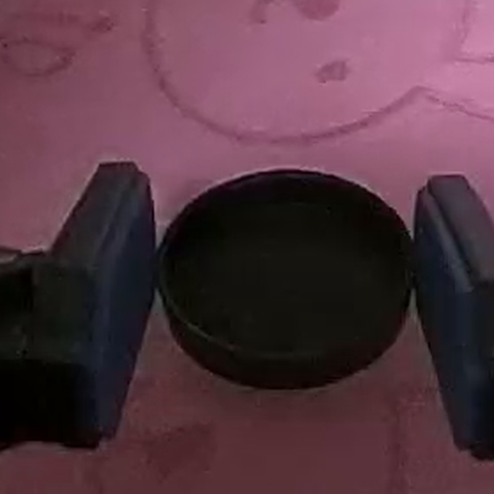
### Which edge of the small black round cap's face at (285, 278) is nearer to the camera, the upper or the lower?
the lower edge

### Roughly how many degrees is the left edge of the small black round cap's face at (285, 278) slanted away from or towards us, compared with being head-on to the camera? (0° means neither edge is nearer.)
away from us by 1°

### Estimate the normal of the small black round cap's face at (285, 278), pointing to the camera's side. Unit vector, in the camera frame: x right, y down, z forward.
[-0.04, -0.34, -0.94]

